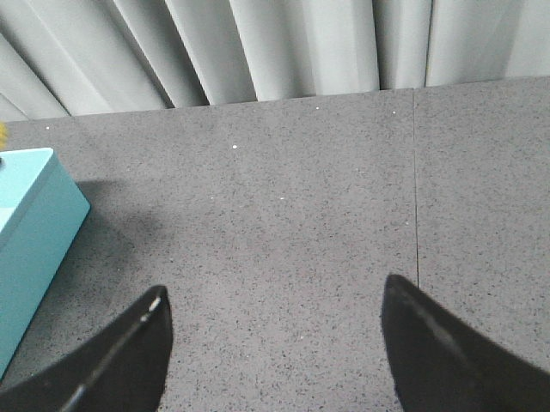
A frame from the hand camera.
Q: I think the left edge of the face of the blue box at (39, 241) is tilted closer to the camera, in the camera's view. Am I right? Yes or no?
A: yes
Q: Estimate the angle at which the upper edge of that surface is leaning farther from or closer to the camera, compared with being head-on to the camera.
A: closer by 4 degrees
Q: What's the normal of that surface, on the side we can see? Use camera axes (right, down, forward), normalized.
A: x=0.98, y=0.01, z=-0.20
